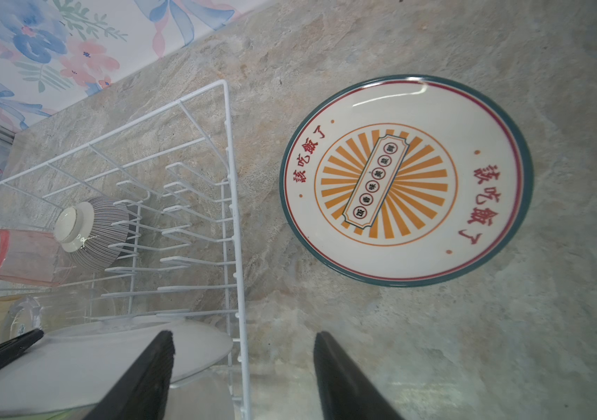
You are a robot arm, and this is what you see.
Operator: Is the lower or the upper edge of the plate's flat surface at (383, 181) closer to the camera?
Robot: Lower.
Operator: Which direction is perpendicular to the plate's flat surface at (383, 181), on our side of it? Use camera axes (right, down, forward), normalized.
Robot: (-0.19, -0.28, -0.94)
